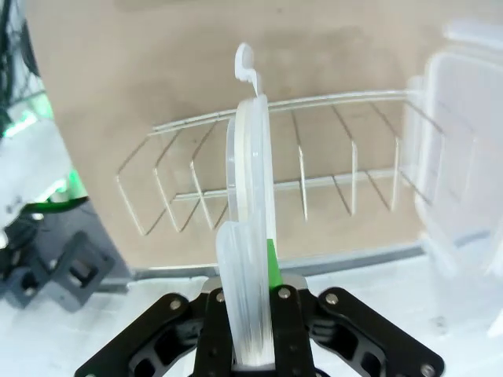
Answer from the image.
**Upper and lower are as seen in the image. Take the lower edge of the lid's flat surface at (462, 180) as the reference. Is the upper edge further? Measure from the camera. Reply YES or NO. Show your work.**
Normal (right, down, forward): x=-0.99, y=0.15, z=0.04
Result: NO

